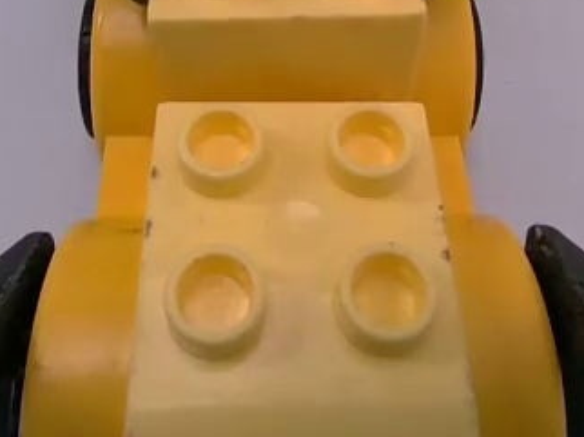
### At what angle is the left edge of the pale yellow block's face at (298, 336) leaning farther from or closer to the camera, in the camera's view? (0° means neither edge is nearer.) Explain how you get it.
Normal (right, down, forward): [0.00, -0.39, -0.92]
Result: 0 deg

